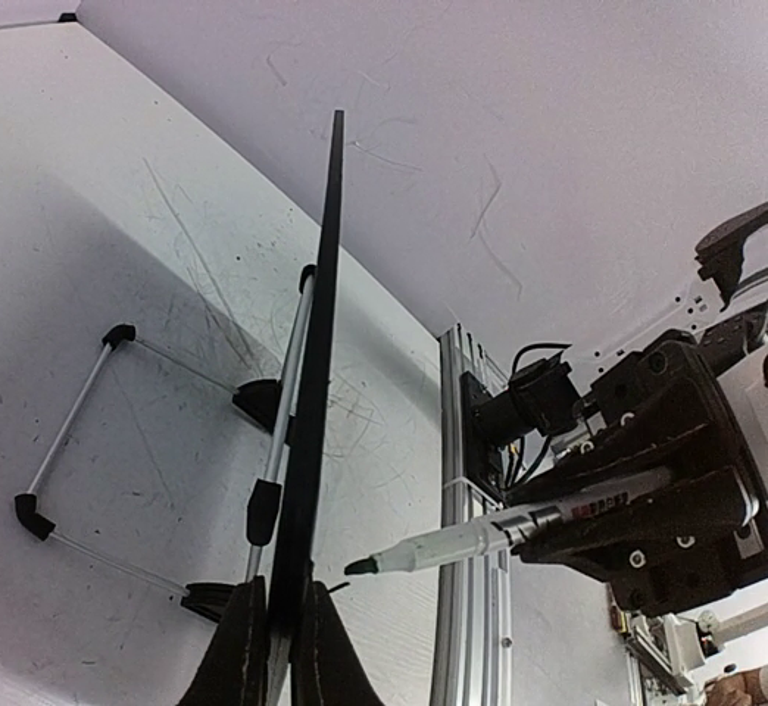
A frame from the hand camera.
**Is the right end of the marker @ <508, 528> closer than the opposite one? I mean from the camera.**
No

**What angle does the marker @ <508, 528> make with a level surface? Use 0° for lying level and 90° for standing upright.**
30 degrees

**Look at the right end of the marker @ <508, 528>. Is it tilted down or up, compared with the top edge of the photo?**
Up

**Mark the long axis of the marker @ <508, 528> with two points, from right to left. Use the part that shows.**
<669, 470> and <344, 569>

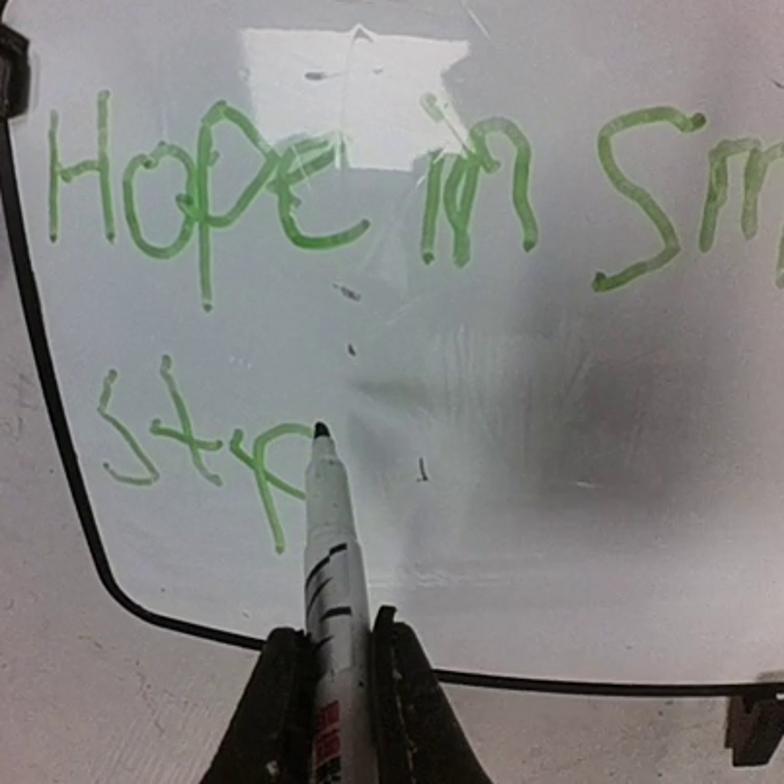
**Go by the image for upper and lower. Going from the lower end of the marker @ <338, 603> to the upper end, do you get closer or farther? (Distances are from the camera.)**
Farther

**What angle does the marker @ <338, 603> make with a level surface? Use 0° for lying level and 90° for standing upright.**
33 degrees

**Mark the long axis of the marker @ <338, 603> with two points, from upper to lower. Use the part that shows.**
<328, 423> and <348, 783>

